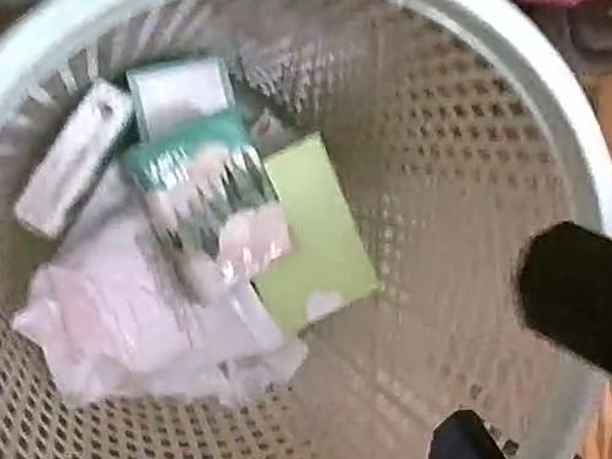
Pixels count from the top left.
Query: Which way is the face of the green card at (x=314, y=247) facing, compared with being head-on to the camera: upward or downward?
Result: downward
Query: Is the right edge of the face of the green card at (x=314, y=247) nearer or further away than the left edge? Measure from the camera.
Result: further away
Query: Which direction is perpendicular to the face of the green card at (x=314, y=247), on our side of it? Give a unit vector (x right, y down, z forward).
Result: x=0.32, y=0.17, z=-0.93
